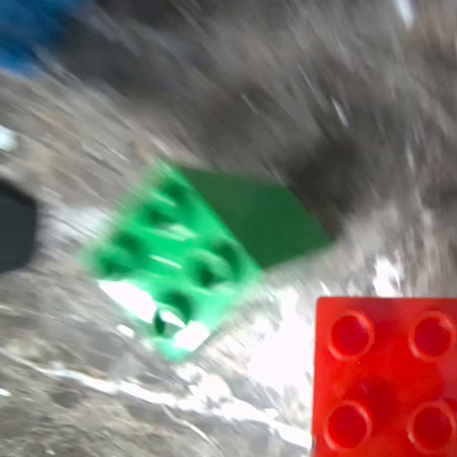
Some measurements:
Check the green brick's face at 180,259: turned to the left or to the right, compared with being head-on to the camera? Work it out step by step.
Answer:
Normal (right, down, forward): [-0.38, 0.08, -0.92]
Result: to the left
